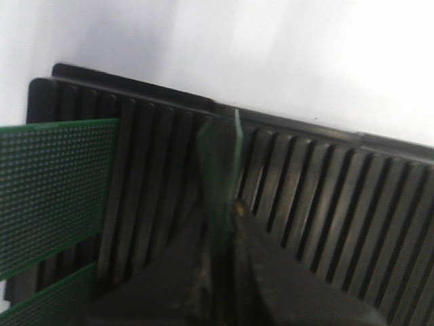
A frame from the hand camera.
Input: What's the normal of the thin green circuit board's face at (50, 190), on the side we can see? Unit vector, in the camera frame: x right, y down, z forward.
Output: (0.89, 0.27, -0.36)
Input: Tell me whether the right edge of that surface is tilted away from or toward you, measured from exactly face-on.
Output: Away
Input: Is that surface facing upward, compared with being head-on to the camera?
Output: No
